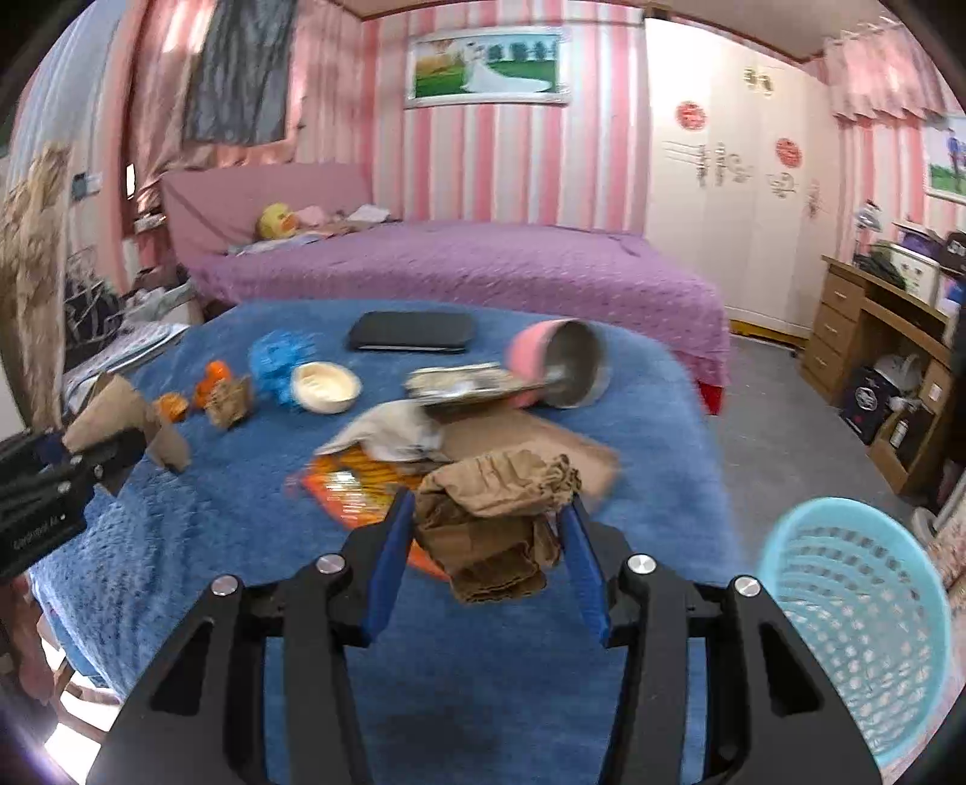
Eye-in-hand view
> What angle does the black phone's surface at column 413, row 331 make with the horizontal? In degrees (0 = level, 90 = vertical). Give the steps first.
Normal (right, down, forward): [-0.01, -0.75, -0.66]
Up: [0.00, -0.85, -0.52]
Result: 10 degrees
